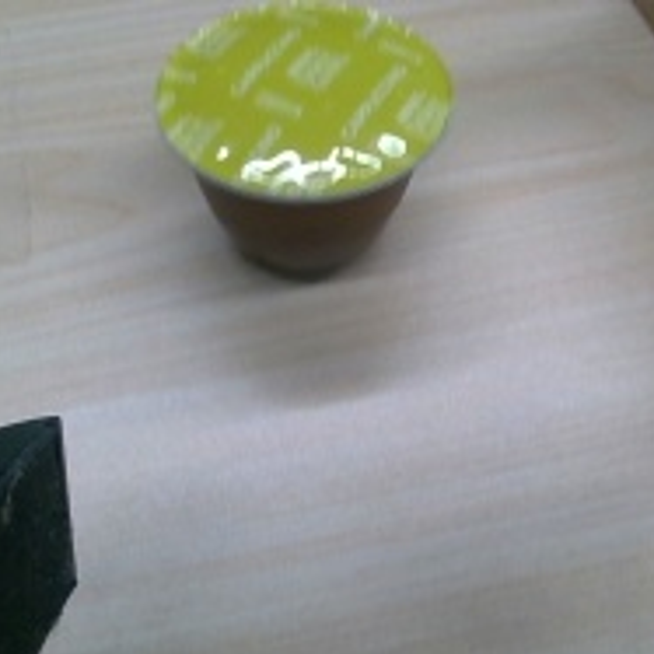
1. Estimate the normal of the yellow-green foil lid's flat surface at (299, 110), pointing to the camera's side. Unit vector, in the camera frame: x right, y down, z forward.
[0.00, -0.53, -0.85]
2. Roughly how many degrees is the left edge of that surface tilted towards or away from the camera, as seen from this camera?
3° away from the camera.
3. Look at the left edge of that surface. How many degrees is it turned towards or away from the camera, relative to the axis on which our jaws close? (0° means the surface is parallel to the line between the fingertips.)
1° away from the camera.
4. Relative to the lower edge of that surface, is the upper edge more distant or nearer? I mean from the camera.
More distant.
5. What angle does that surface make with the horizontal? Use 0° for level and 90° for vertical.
4°.
